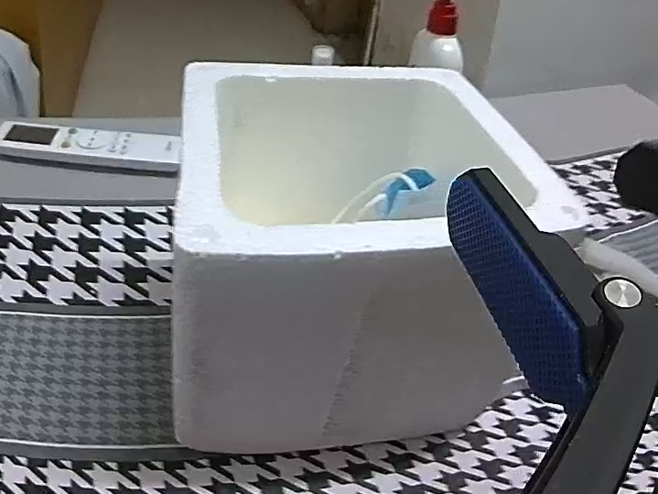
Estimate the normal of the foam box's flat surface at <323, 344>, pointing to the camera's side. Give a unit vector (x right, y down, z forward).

(0.19, 0.66, -0.72)

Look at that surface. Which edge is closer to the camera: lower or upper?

Upper.

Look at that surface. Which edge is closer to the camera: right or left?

Left.

